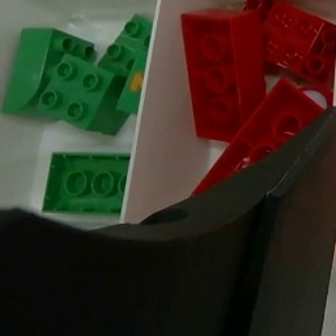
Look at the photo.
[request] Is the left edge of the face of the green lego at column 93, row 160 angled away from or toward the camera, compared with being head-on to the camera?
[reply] away from the camera
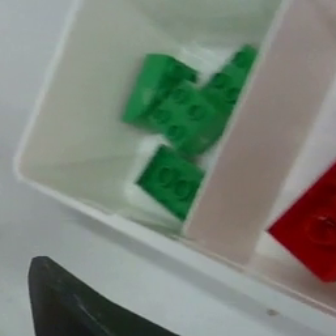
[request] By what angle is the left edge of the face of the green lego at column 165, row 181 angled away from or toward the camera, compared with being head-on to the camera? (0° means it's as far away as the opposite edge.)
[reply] away from the camera by 30 degrees
